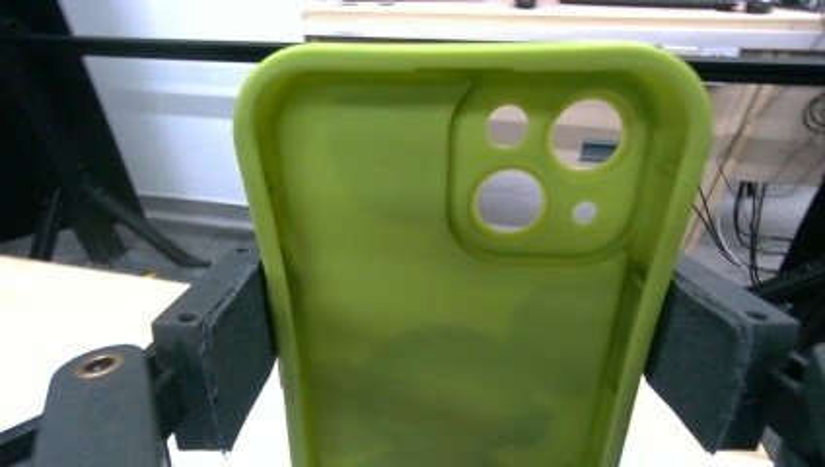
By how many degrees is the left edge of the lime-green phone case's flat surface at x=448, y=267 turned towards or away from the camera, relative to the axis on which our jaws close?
3° away from the camera
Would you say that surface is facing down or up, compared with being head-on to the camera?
down
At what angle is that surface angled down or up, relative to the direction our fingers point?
4° down
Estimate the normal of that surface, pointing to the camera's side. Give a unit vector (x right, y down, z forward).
x=-0.05, y=0.37, z=-0.93
